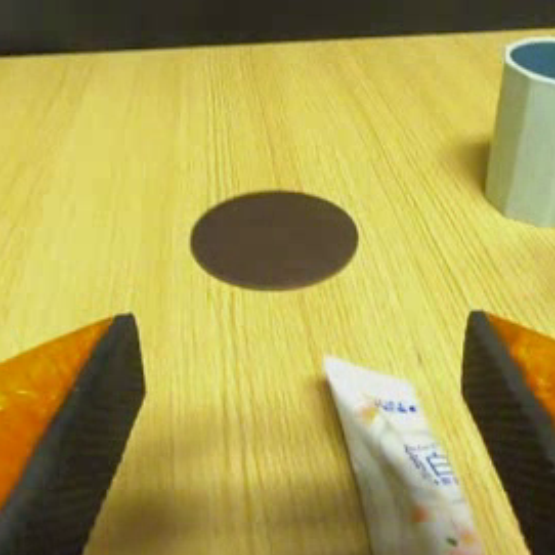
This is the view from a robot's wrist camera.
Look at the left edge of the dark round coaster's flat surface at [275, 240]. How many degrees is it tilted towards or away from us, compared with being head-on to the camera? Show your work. Normal (right, down, forward): x=-0.05, y=-0.71, z=-0.70
Result: away from us by 4 deg
